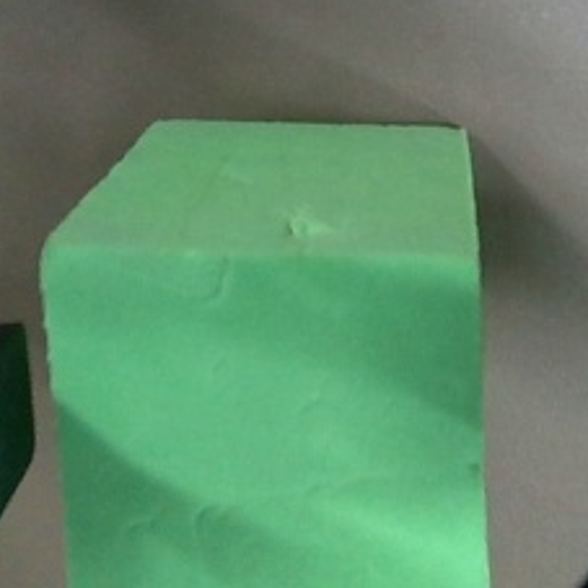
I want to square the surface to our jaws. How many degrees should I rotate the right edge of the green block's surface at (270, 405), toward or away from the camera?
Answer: turn it 2° away from the camera
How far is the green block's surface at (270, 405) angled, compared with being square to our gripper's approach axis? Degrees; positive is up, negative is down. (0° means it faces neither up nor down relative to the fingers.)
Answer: 0
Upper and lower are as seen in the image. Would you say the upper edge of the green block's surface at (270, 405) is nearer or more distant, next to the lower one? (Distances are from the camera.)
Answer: nearer
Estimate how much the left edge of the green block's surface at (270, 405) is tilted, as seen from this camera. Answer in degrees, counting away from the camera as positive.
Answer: 8
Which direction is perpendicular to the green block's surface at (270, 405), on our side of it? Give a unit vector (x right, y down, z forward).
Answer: [-0.10, 0.41, -0.91]
